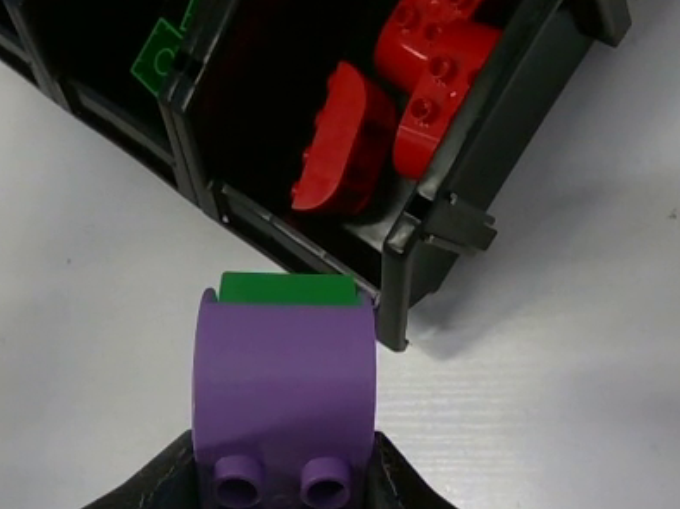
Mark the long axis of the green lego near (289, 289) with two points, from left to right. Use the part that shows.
(218, 287) and (360, 291)
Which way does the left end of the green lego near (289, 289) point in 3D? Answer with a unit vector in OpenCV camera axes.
x=-1.00, y=-0.03, z=-0.03
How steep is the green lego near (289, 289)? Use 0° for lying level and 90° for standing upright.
28°.
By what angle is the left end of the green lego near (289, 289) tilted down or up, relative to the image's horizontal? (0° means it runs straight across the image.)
Up by 2°.
